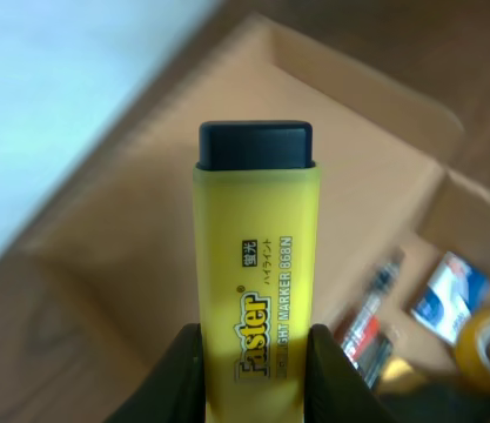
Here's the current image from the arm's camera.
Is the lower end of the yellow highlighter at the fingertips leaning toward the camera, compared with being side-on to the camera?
No.

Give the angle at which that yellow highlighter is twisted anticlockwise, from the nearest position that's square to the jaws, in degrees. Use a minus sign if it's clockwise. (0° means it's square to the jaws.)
0

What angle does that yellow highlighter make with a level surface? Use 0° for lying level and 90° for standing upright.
38 degrees.

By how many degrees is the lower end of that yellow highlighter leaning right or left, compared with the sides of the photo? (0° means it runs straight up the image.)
1 degree left.

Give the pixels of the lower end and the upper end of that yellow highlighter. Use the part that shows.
x=252, y=422 and x=258, y=121

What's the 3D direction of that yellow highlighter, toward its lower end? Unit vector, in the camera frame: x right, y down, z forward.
[-0.01, 0.96, 0.27]

